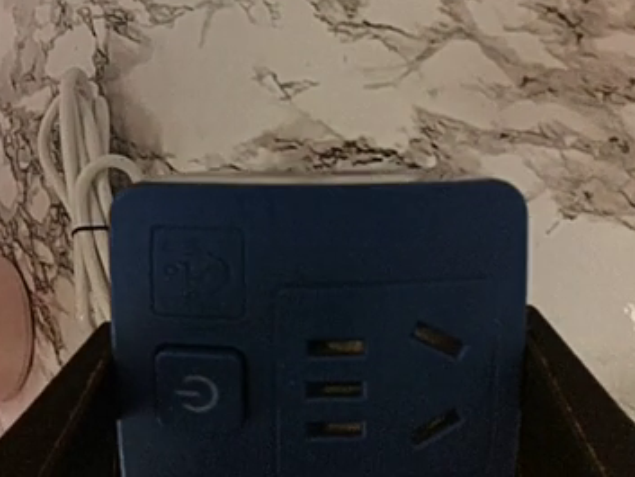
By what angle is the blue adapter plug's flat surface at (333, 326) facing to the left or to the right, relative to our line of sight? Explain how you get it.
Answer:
Normal (right, down, forward): x=0.01, y=0.10, z=-0.99
Result: 2 deg right
